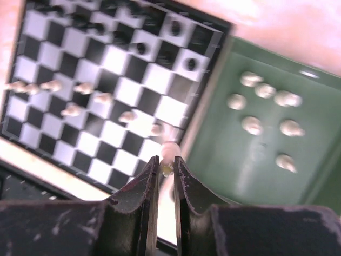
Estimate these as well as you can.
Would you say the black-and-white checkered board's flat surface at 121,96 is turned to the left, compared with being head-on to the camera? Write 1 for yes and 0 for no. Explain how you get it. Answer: Normal (right, down, forward): [-0.20, 0.18, -0.96]
Result: 1
